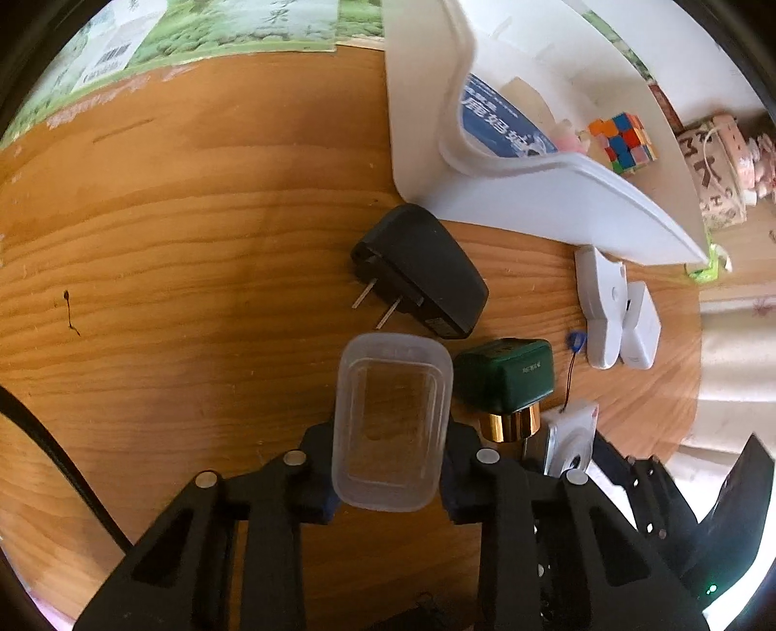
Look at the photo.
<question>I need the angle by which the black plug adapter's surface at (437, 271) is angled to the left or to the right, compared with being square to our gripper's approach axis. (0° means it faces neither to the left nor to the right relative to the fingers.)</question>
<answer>25° to the right</answer>
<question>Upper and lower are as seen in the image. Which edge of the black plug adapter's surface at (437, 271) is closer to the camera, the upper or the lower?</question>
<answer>the lower edge</answer>
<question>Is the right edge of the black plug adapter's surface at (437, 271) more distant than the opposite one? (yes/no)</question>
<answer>yes</answer>
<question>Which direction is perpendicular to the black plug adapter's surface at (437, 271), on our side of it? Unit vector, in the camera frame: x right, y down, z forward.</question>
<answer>[0.42, -0.10, -0.90]</answer>
